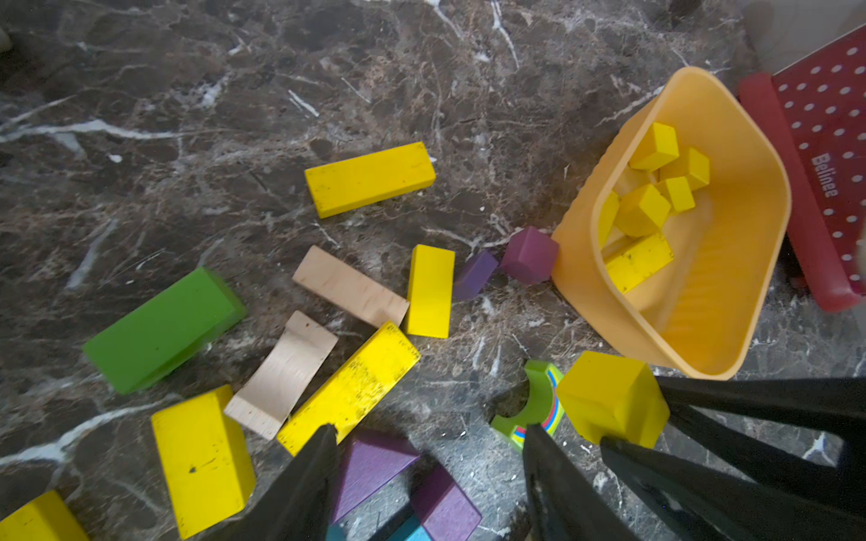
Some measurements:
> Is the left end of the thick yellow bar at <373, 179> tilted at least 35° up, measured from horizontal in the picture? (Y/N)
N
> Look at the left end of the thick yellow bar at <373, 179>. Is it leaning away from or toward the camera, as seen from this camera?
toward the camera
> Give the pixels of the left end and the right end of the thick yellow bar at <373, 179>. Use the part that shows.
<313, 198> and <432, 160>
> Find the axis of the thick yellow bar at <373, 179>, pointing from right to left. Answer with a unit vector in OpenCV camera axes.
(-0.86, 0.37, -0.35)
